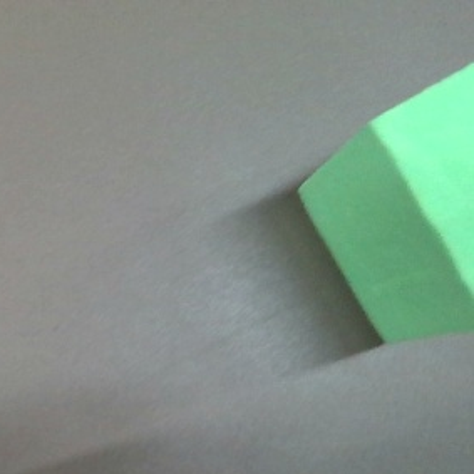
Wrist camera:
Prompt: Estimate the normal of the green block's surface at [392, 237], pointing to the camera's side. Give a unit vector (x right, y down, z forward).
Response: [-0.84, 0.45, -0.30]

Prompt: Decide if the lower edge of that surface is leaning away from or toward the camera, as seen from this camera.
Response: away

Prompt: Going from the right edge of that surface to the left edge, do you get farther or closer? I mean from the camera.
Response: farther

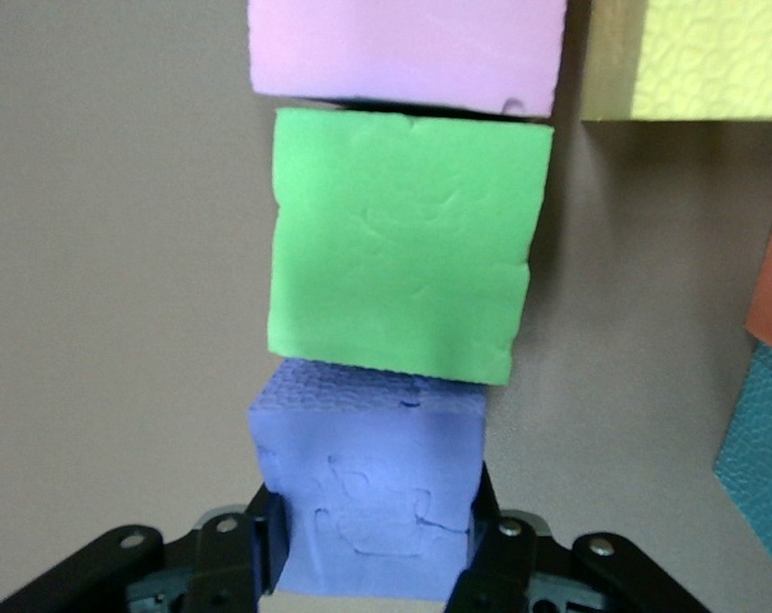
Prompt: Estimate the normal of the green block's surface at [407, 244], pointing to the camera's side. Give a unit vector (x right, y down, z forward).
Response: [-0.16, 0.30, -0.94]

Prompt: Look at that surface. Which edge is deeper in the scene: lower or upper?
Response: lower

